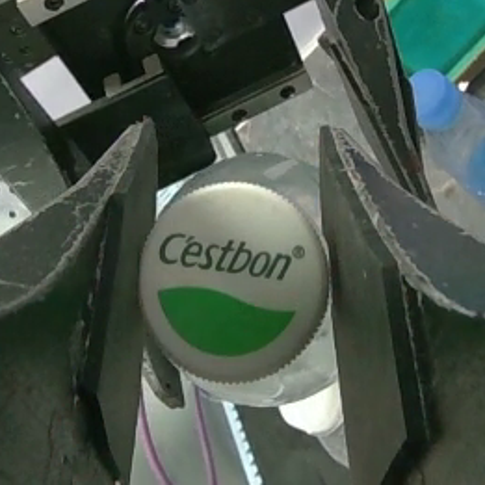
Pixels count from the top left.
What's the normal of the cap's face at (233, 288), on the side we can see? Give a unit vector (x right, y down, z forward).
[-0.04, 0.04, -1.00]
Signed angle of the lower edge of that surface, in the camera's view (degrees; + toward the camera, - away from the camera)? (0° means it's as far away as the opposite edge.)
-5
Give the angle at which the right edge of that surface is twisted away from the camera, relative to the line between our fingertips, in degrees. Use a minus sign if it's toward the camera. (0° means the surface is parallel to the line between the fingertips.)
-1
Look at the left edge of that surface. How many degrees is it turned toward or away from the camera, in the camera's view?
3 degrees away from the camera.
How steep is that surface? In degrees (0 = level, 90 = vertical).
47 degrees.
